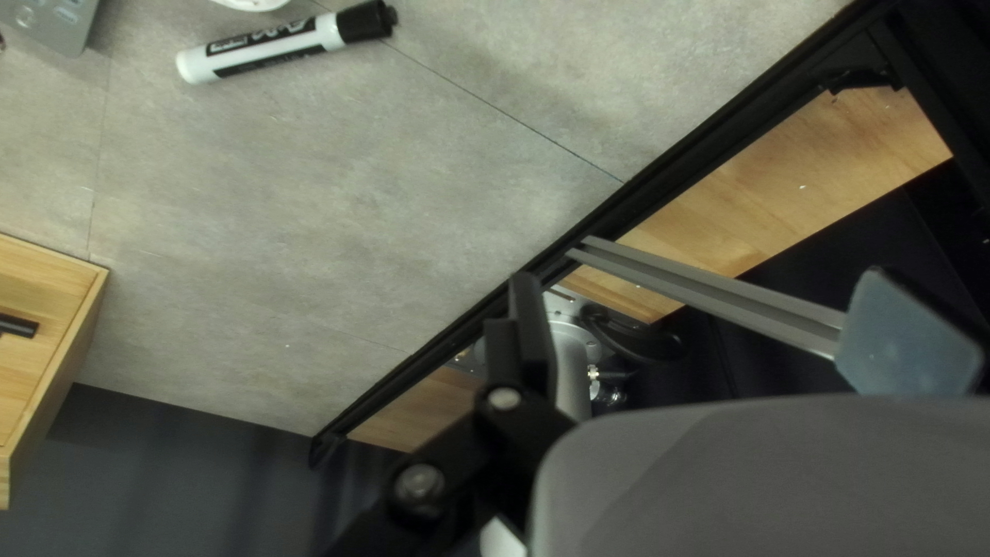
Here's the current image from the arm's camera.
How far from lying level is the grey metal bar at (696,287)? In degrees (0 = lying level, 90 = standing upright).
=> 43 degrees
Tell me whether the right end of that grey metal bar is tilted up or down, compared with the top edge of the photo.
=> down
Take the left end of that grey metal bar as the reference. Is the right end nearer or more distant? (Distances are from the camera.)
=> nearer
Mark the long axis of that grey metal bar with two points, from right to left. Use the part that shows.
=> (841,338) and (571,243)
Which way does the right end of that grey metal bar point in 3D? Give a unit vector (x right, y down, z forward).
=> [0.46, 0.26, -0.85]
